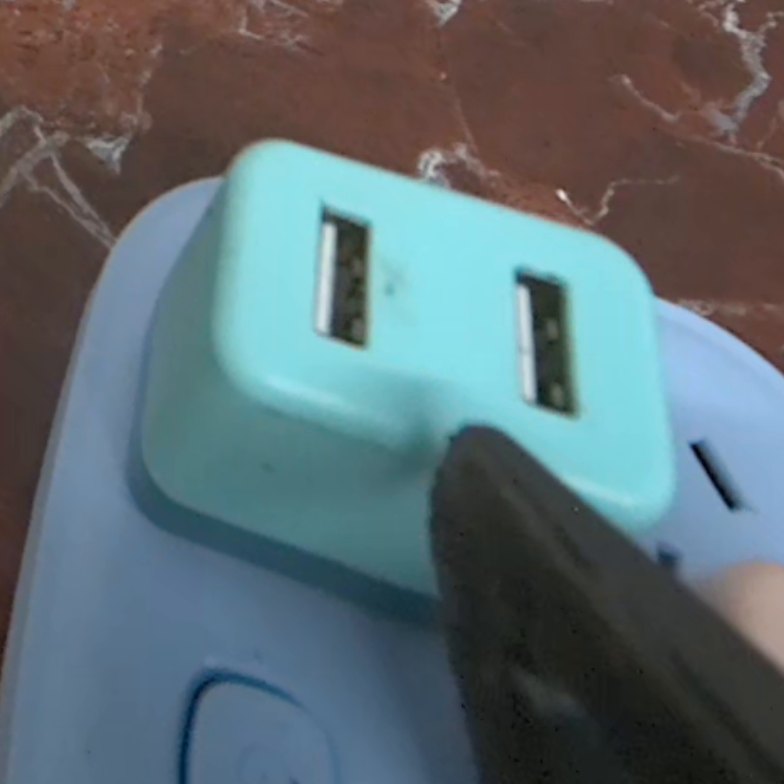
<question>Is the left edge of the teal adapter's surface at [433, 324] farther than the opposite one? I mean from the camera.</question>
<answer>no</answer>
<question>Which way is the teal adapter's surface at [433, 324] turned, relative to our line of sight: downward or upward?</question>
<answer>upward</answer>
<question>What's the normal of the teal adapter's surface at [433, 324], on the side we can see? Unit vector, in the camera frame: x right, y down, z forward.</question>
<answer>x=0.35, y=-0.31, z=-0.89</answer>
